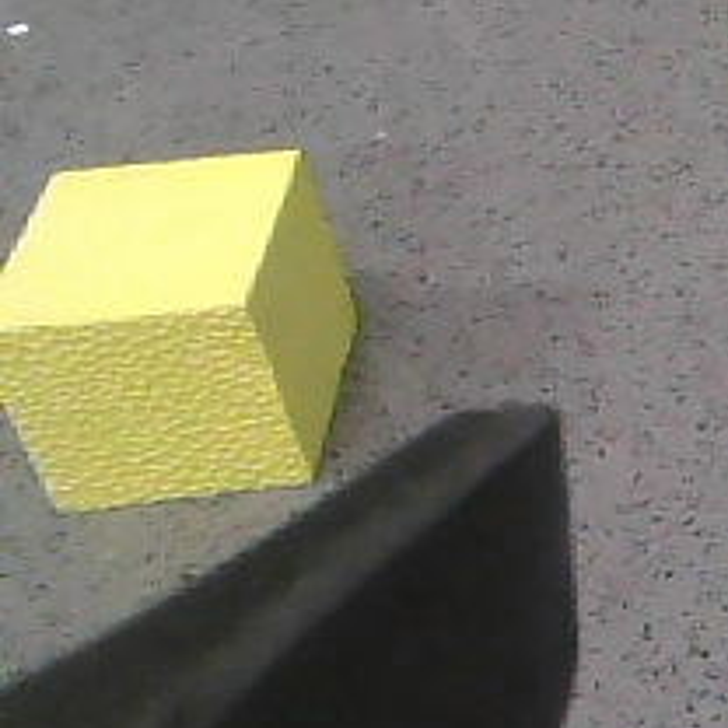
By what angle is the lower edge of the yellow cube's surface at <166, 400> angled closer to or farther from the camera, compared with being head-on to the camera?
Farther by 44°.
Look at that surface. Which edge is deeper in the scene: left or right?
Left.
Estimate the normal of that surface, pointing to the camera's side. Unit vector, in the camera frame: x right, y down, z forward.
[-0.11, 0.68, -0.73]
